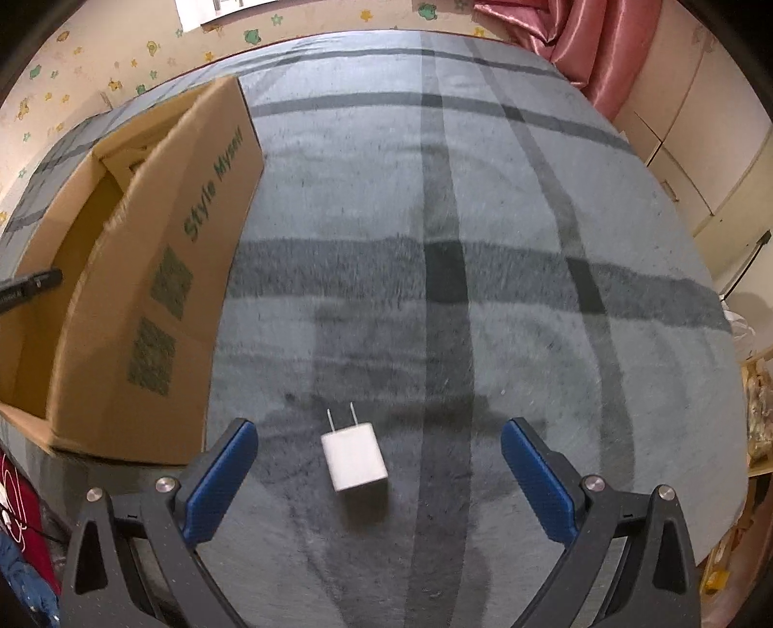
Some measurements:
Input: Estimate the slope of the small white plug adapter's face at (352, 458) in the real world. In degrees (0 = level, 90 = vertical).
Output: 10°
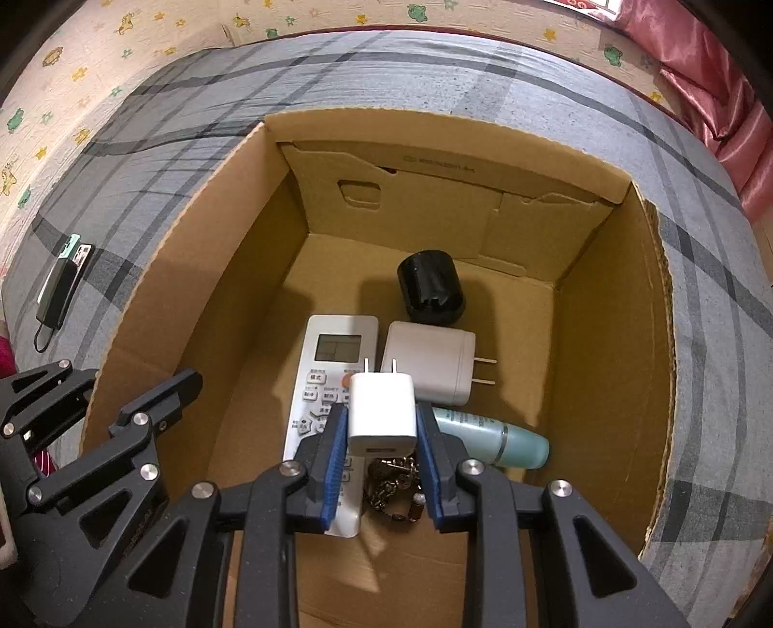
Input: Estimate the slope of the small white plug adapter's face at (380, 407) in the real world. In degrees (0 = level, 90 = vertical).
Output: 19°
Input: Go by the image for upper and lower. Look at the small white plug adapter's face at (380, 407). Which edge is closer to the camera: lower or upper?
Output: lower
